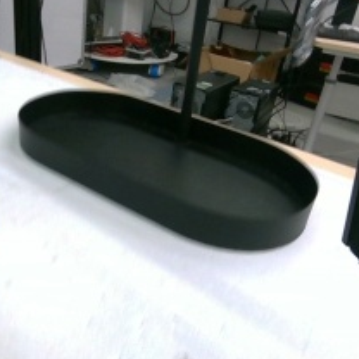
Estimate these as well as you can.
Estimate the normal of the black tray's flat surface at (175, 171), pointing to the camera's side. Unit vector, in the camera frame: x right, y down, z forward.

x=0.14, y=-0.84, z=-0.53

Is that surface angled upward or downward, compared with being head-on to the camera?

Up.

